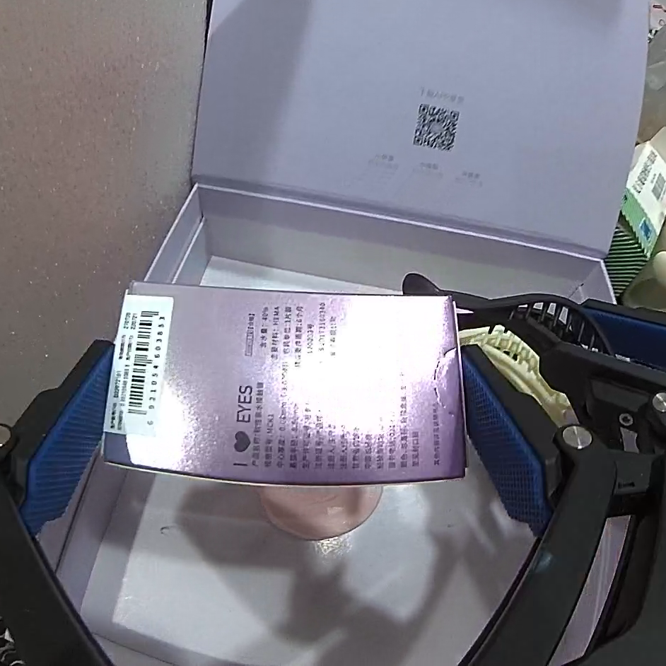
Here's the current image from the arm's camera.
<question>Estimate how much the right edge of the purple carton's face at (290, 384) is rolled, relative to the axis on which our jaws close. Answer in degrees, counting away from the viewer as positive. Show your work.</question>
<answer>Normal (right, down, forward): (0.13, -0.30, -0.95)
Line between the fingertips: (0.99, -0.01, 0.13)
Result: 0</answer>
